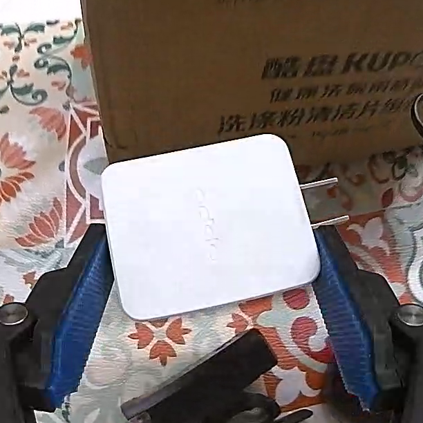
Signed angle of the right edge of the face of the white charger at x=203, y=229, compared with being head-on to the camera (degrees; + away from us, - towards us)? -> -2
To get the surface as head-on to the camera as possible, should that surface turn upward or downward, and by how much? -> turn it downward by 11 degrees
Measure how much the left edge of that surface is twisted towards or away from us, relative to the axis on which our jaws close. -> away from us by 2 degrees
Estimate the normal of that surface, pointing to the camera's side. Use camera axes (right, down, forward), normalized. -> (-0.02, -0.24, -0.97)
